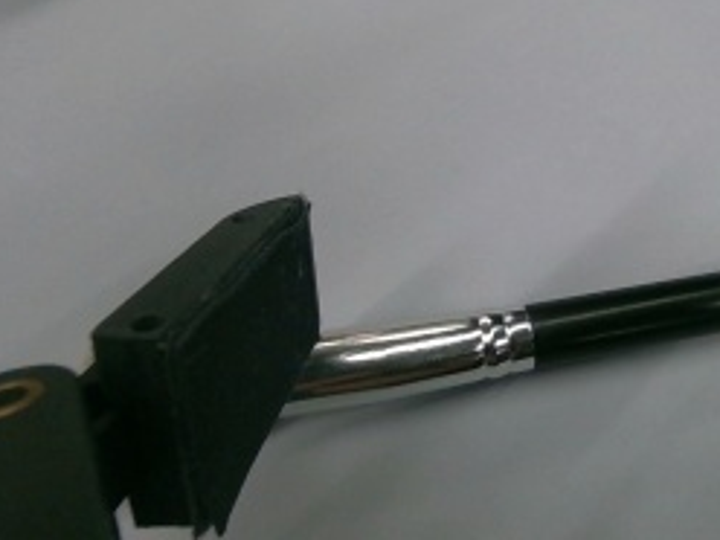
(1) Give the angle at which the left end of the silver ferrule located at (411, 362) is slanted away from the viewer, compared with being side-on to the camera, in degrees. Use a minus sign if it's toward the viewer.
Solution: 1
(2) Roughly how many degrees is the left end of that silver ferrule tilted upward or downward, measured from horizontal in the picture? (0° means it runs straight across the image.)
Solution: down by 9°
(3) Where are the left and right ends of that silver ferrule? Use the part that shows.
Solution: (279, 383) and (534, 342)
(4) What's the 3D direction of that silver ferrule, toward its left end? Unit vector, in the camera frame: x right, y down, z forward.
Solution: x=-0.99, y=0.13, z=0.08
